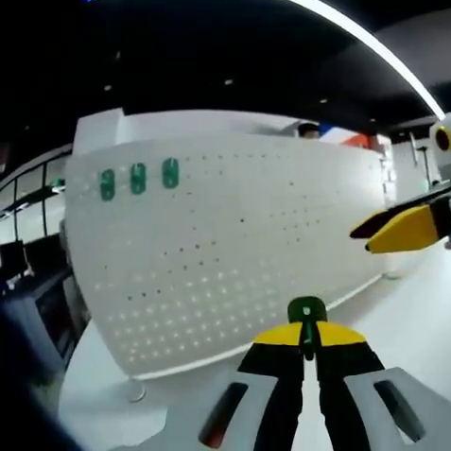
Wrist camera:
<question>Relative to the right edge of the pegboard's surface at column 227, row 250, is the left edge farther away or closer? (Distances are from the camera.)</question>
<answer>closer</answer>
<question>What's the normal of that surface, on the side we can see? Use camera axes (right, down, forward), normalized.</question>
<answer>[0.26, 0.03, -0.97]</answer>
